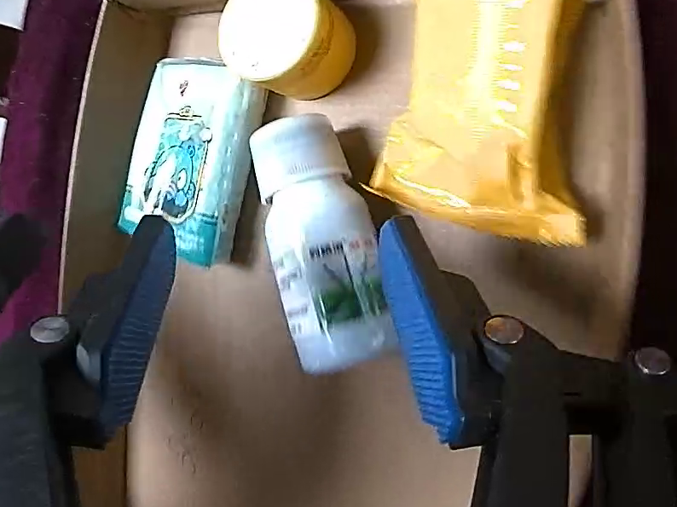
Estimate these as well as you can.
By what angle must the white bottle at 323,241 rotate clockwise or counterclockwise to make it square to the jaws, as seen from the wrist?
turn it 18° CW
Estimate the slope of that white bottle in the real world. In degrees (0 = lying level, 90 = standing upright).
8°
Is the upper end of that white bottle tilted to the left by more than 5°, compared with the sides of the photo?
yes
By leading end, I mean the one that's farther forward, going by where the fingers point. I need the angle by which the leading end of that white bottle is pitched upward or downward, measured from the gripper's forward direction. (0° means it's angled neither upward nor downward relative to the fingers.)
45° up
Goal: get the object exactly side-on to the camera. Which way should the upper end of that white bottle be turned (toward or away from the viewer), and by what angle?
turn it 15° toward the viewer
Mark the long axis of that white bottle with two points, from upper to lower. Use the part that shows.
290,116 and 356,366
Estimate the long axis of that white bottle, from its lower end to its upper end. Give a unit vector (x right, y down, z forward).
x=-0.26, y=-0.94, z=0.21
